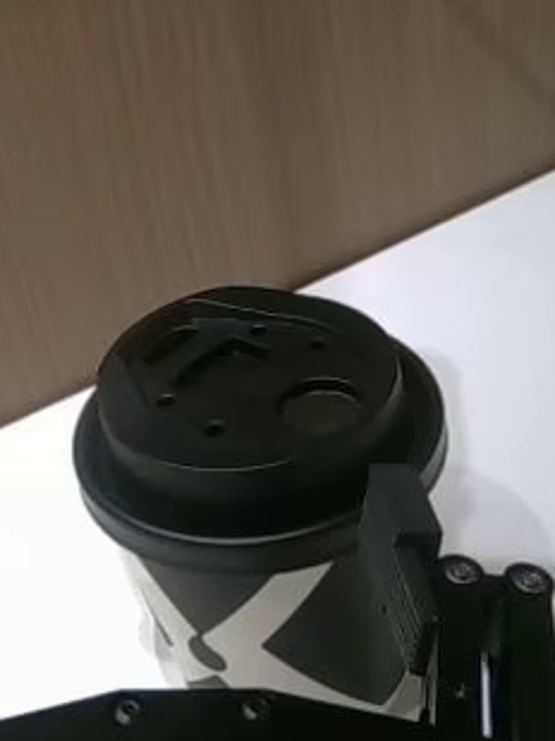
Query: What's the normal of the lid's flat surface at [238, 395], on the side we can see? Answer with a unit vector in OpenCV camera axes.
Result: x=-0.12, y=-0.77, z=-0.62
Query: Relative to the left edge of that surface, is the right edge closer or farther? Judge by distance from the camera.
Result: closer
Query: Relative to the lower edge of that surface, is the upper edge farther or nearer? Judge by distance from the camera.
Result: farther
